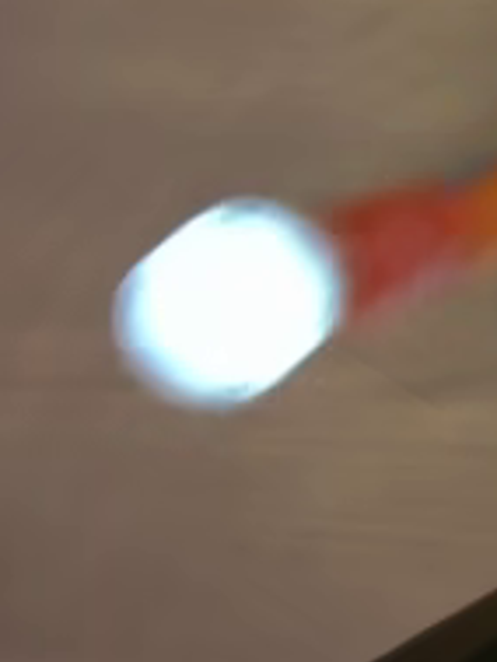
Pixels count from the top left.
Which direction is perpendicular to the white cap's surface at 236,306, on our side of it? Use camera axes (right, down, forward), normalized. [-0.51, 0.25, -0.83]
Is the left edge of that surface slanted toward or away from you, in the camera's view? Away
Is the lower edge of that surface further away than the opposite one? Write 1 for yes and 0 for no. 1
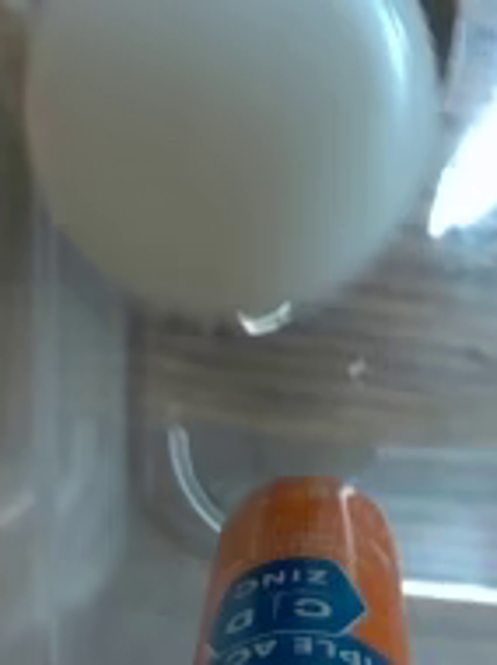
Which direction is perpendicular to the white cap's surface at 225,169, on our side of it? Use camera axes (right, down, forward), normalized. [-0.06, 0.23, -0.97]
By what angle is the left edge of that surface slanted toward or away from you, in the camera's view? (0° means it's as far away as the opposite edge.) 5° away
